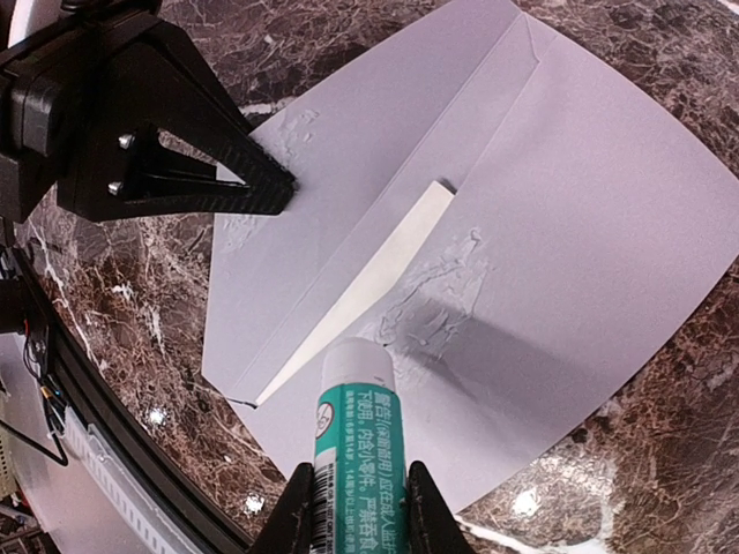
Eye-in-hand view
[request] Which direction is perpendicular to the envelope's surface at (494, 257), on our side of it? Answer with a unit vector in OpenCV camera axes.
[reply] [-0.42, 0.05, -0.91]
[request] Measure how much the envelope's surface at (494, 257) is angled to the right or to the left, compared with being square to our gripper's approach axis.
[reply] To the left by 28 deg
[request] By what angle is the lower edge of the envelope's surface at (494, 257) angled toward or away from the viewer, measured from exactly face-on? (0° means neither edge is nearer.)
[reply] 0 deg
